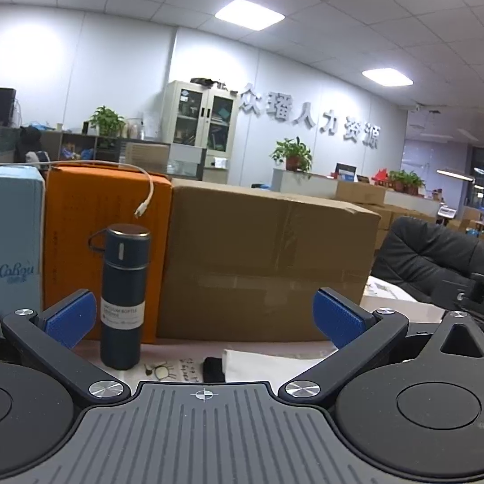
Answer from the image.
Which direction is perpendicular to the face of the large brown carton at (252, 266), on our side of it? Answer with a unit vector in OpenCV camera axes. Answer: x=0.26, y=0.26, z=-0.93
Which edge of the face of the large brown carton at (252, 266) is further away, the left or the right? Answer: The right edge.
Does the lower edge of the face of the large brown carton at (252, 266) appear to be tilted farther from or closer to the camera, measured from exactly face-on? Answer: Farther from the camera.
